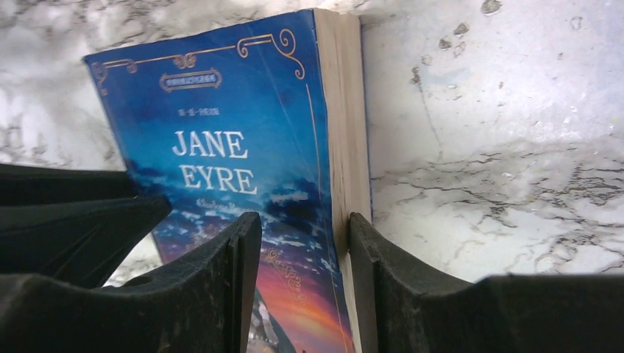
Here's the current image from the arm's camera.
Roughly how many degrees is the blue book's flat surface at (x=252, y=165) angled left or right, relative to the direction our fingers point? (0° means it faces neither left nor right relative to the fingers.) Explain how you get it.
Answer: Normal (right, down, forward): x=-0.47, y=0.40, z=-0.79
Fingers: x=0.00, y=-0.76, z=0.65
Result: 29 degrees left
